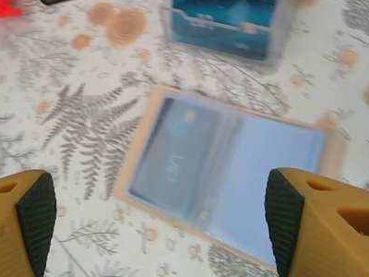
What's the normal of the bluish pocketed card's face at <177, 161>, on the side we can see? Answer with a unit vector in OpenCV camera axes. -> (-0.32, -0.19, -0.93)
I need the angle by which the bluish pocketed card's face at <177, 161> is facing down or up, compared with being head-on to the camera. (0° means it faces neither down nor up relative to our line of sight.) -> 8 degrees up
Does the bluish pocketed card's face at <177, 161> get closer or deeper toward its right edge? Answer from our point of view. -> closer
